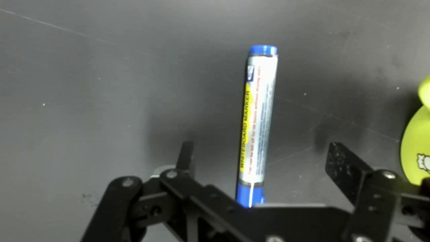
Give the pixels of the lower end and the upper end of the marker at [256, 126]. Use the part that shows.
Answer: [247, 207] and [264, 45]
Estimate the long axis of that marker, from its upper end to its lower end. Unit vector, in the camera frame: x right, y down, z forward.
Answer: x=-0.07, y=0.98, z=0.19
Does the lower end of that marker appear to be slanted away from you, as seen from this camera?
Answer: yep
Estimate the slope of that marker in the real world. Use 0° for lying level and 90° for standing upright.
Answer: 1 degree
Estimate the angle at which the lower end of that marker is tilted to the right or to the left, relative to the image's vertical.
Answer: to the left by 6 degrees
